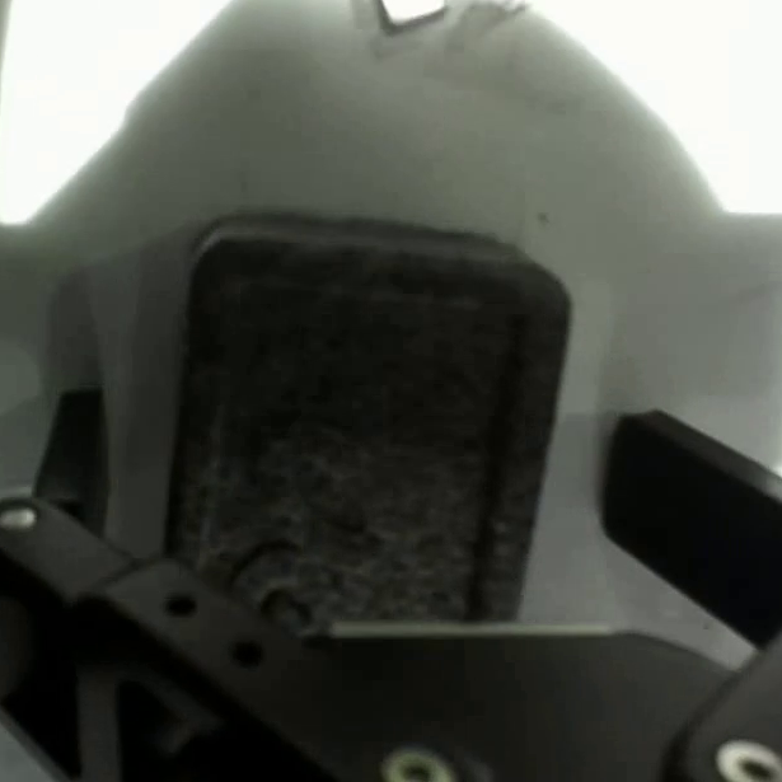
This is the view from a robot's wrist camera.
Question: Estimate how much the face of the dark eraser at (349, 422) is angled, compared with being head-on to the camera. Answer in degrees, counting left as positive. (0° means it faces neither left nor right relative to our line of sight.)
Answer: -4

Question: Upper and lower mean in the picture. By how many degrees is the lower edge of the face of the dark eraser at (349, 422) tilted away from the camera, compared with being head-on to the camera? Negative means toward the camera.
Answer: 18

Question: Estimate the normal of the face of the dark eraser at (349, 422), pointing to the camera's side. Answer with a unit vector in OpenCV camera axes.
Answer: [0.11, 0.27, -0.96]

